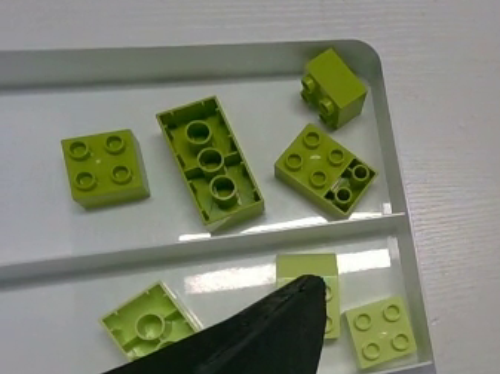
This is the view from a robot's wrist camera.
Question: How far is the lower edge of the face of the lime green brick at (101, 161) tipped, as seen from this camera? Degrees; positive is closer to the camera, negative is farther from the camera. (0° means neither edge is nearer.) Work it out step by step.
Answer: Normal (right, down, forward): [-0.05, -0.28, -0.96]
Result: 19

